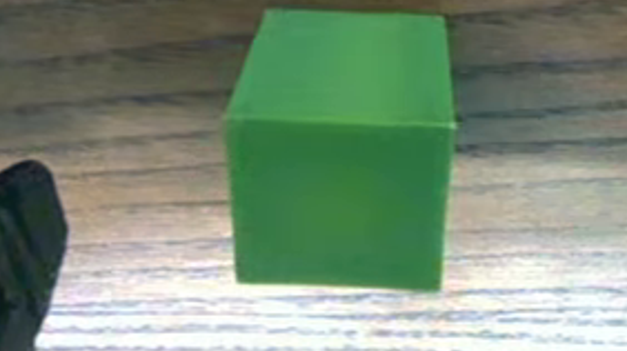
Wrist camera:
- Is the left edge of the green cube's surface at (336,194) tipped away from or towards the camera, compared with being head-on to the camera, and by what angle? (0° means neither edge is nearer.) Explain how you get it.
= Normal (right, down, forward): x=-0.11, y=0.60, z=-0.79
Result: 6° away
